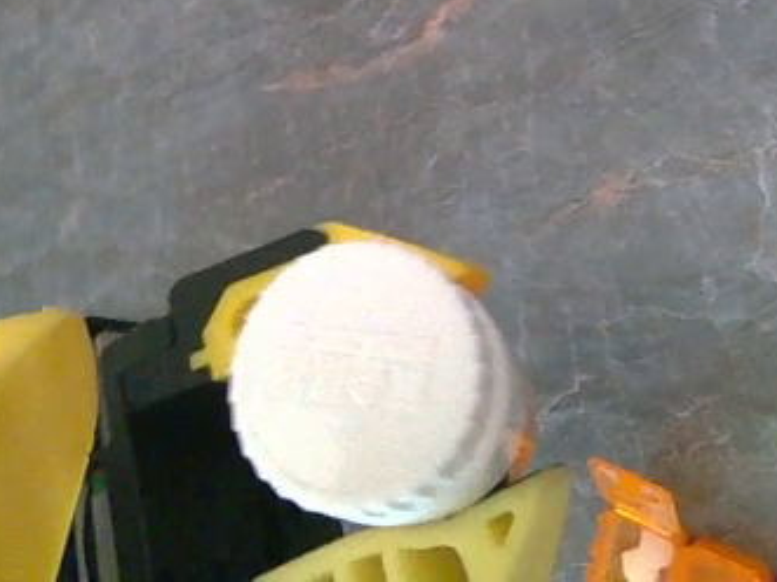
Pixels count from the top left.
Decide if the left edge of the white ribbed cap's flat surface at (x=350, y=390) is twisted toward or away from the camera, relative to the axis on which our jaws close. away from the camera
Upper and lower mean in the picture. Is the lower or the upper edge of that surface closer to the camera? the lower edge
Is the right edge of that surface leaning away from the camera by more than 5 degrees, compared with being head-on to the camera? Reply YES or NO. NO
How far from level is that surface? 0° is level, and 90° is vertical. 23 degrees
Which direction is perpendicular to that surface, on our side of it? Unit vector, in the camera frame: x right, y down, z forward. x=-0.21, y=-0.25, z=-0.94
